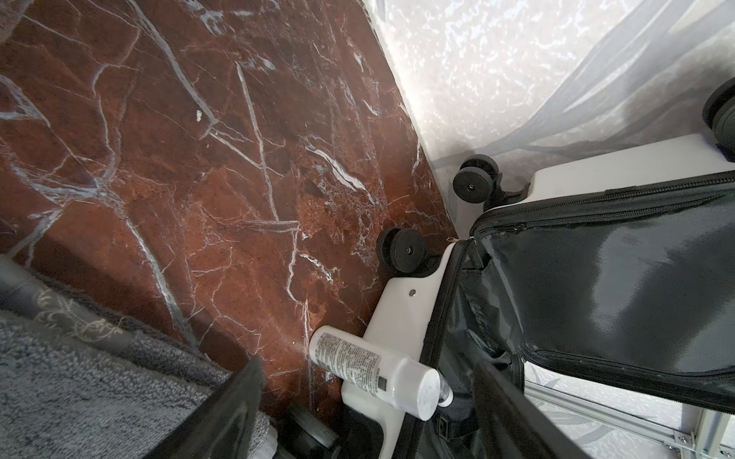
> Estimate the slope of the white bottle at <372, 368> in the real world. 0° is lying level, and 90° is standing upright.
87°
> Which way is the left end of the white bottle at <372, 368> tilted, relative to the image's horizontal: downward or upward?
Up
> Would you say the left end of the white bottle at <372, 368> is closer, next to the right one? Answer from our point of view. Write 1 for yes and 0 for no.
0
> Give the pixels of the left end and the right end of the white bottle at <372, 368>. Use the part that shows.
<312, 336> and <438, 402>
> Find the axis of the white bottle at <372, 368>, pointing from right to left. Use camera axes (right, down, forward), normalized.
(-0.73, -0.01, 0.69)
